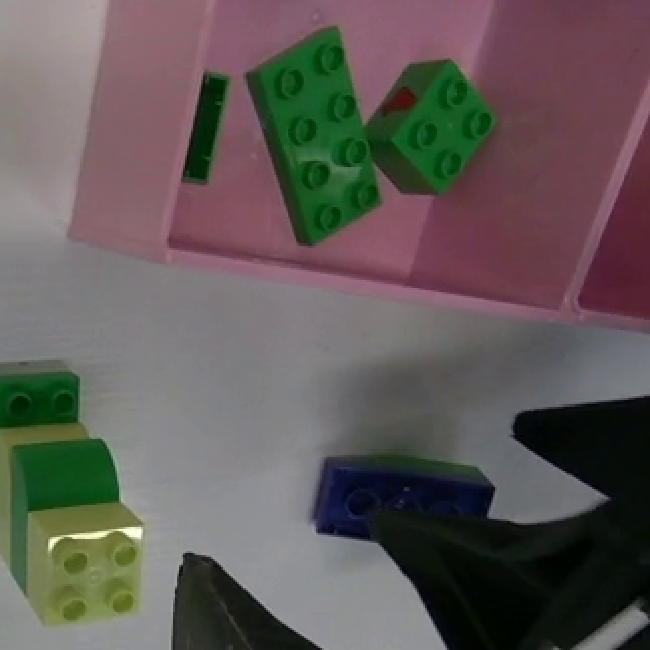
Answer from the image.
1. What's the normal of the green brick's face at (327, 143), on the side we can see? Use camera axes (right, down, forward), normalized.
[0.56, 0.20, -0.80]
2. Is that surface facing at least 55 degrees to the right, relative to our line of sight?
no
